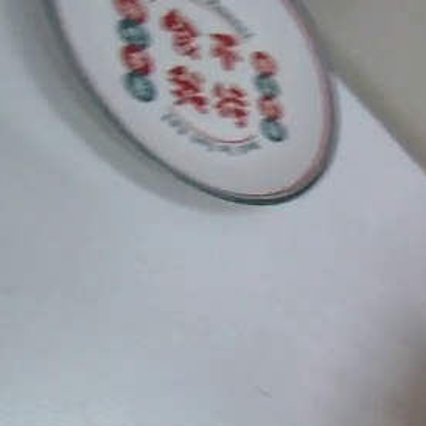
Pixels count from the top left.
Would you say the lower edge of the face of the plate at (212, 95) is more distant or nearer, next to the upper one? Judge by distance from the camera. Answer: nearer
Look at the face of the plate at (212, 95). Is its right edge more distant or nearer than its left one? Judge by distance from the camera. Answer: more distant
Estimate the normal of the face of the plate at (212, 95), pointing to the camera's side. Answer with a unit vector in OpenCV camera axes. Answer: [0.52, -0.36, -0.77]
